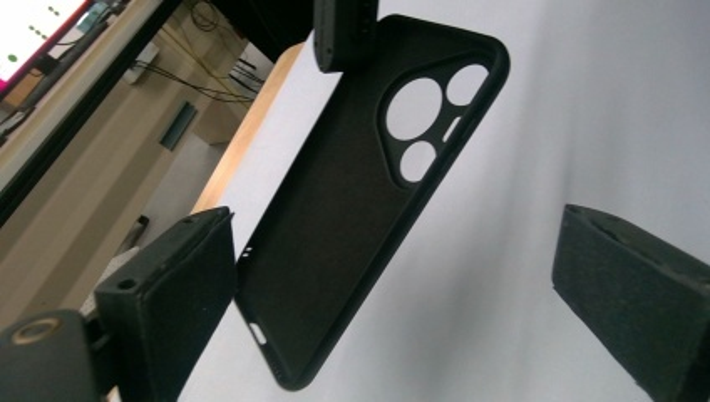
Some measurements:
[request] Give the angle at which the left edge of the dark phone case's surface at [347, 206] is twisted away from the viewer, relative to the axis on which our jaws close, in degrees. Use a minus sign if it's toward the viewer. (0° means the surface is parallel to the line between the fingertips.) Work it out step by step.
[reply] Normal (right, down, forward): x=-0.62, y=-0.30, z=-0.73
Line between the fingertips: x=1.00, y=0.00, z=0.00
Result: 38
